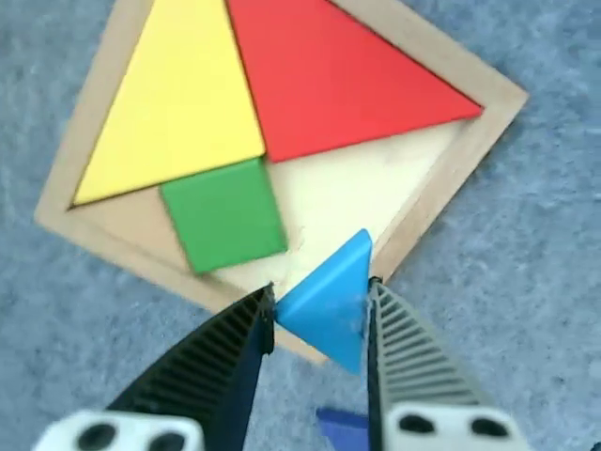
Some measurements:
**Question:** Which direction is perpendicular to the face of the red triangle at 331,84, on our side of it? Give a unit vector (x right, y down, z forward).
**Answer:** (-0.01, 0.38, -0.92)

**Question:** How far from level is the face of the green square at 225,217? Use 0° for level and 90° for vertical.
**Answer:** 2°

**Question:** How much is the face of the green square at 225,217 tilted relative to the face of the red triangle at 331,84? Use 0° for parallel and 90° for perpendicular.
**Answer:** 1°

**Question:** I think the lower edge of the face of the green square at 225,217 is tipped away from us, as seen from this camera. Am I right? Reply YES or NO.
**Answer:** YES

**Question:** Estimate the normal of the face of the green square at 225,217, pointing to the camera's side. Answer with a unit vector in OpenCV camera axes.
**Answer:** (-0.02, 0.39, -0.92)

